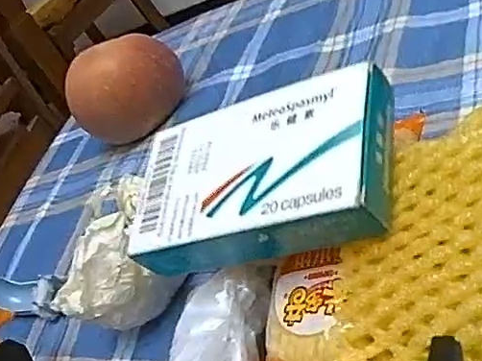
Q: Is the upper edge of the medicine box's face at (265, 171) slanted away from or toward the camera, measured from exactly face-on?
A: Away from the camera
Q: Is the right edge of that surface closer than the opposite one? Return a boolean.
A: True
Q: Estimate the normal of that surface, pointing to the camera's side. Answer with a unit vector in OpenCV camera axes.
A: x=-0.59, y=-0.46, z=-0.67
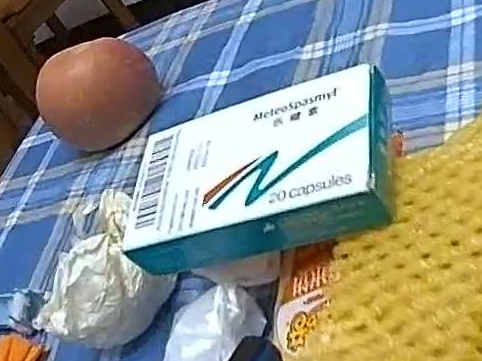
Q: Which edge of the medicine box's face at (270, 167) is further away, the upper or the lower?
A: The upper edge
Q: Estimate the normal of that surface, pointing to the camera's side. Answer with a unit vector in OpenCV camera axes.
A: x=-0.53, y=-0.54, z=-0.65
